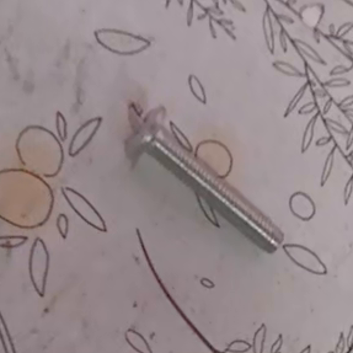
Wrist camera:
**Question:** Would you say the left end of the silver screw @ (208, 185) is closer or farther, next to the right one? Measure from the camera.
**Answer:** closer

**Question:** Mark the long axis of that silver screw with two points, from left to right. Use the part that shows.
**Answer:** (133, 120) and (280, 247)

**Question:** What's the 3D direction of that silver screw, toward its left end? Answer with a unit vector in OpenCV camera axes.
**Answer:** (-0.78, -0.62, -0.13)

